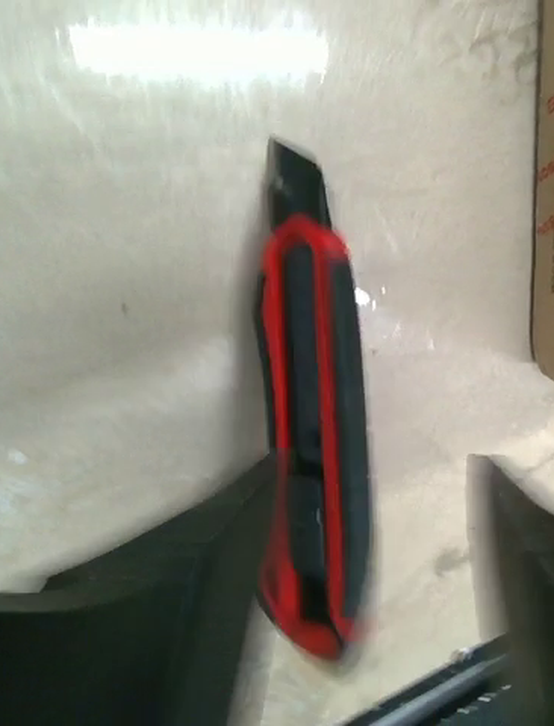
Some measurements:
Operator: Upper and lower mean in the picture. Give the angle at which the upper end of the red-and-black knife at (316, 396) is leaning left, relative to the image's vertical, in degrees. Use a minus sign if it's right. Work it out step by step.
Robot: Ends: upper (291, 140); lower (344, 658)
Result: 6
